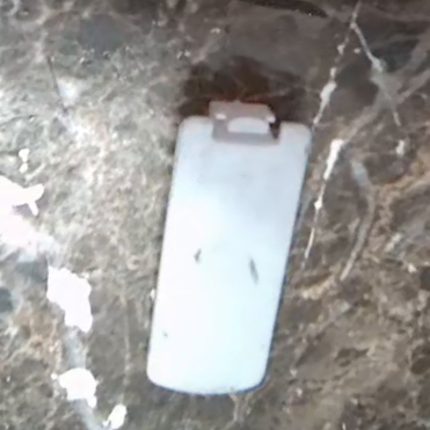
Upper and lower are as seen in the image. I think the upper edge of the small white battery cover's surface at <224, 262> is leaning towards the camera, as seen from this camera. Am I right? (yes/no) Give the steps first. Normal (right, down, forward): x=0.11, y=0.61, z=-0.79
Result: yes
